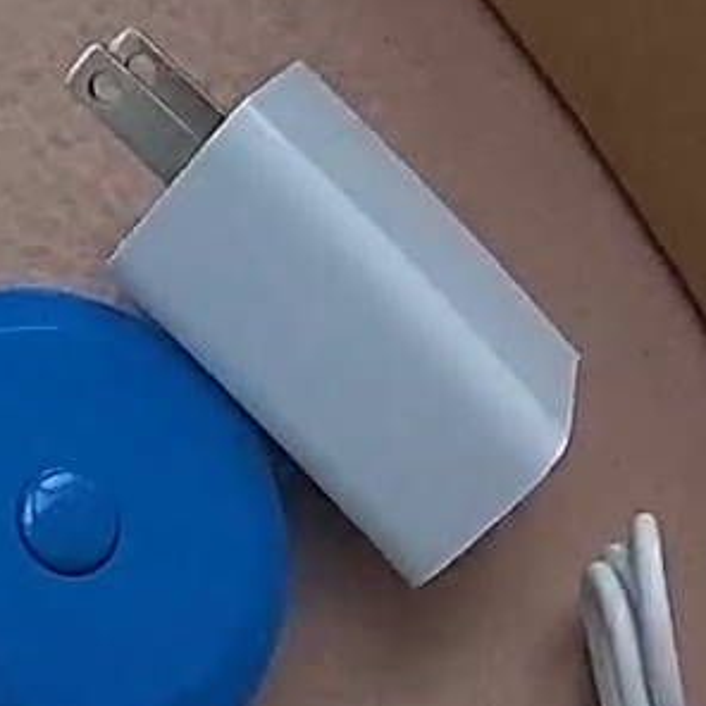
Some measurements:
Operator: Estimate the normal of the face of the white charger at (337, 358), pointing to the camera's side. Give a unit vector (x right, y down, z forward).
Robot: x=-0.15, y=0.30, z=-0.94
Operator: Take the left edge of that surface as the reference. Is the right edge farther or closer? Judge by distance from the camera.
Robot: Closer.
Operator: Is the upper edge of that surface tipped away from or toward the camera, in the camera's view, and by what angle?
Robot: 18° toward the camera.
